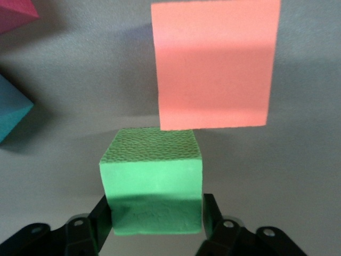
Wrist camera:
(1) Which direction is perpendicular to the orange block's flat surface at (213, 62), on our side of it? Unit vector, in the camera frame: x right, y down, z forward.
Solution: [0.02, 0.34, -0.94]
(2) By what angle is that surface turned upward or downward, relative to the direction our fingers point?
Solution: 16 deg down
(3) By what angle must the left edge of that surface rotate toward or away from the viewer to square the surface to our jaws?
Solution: turn it 1 deg away from the viewer
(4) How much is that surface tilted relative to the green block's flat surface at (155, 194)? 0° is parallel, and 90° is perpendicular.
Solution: 1 deg
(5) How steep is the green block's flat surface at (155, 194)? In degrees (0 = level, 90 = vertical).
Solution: 1 deg
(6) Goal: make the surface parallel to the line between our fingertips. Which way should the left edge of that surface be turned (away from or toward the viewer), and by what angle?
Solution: 0 deg
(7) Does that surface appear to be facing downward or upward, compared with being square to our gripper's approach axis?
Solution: down
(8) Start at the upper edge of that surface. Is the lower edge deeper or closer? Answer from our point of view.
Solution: deeper
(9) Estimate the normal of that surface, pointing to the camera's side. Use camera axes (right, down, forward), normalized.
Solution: [0.00, 0.32, -0.95]
